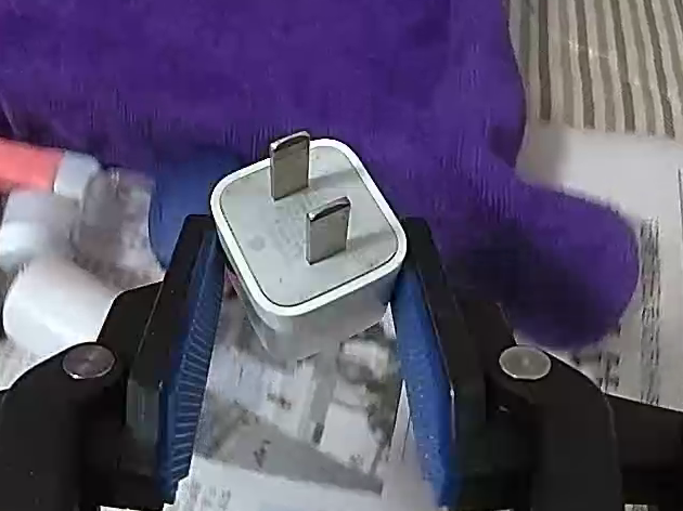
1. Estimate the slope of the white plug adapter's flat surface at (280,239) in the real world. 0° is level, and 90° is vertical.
7 degrees
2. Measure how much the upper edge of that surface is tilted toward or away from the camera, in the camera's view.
20 degrees away
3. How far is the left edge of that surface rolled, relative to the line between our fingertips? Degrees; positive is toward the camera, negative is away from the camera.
0
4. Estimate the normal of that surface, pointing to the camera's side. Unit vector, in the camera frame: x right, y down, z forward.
x=0.05, y=-0.33, z=-0.94
